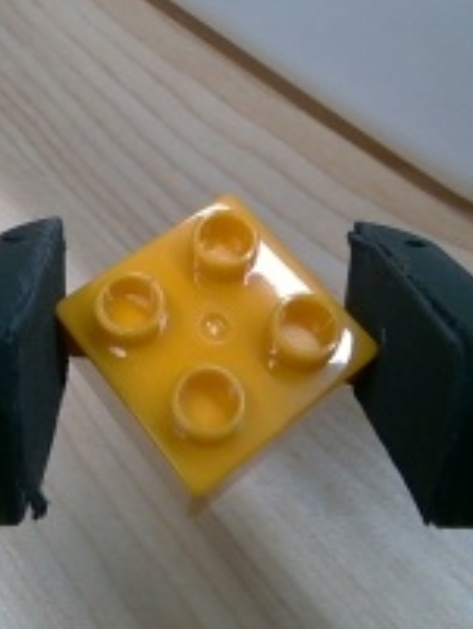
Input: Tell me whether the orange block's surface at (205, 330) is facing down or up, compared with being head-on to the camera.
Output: Up.
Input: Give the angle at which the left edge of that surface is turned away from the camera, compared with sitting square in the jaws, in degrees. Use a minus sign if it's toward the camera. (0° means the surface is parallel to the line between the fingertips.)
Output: 1
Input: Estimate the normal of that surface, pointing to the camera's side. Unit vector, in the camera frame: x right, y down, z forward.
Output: x=0.10, y=-0.40, z=-0.91
